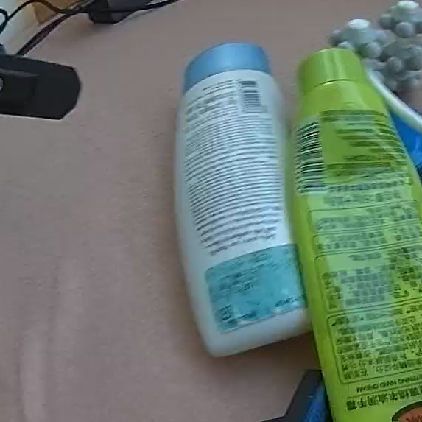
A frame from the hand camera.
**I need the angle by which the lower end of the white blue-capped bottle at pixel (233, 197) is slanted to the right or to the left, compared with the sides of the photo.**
right by 4 degrees

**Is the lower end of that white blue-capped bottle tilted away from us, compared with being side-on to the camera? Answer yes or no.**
no

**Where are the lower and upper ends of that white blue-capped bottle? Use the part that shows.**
(252, 352) and (228, 43)

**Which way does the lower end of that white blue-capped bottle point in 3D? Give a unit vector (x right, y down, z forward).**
(0.05, 0.80, -0.60)

